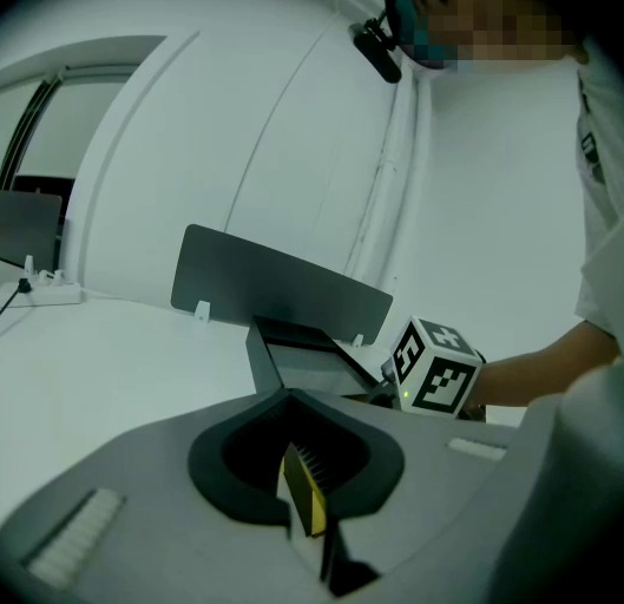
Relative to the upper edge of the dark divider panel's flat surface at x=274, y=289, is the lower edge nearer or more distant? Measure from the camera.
more distant

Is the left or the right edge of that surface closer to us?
left

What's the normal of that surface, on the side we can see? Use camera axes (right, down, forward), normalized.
(0.44, 0.31, -0.84)

